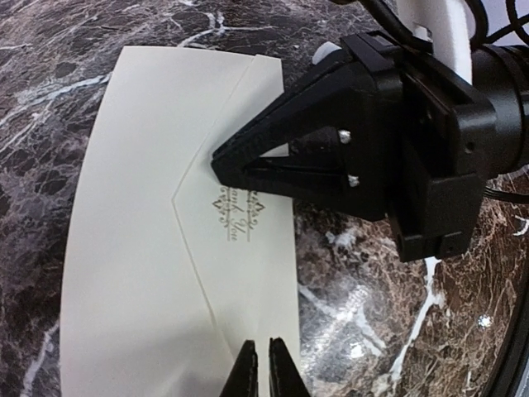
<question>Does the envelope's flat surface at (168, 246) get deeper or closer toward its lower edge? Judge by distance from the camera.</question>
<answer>closer</answer>
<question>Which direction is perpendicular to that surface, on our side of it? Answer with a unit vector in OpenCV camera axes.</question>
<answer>x=0.24, y=-0.37, z=-0.90</answer>
